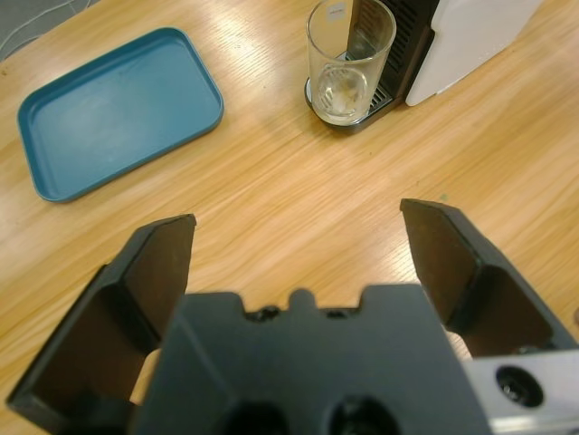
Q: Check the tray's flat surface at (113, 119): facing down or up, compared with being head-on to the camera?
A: Up.
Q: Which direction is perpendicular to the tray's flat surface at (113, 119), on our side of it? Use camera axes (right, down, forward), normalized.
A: (-0.06, -0.28, -0.96)
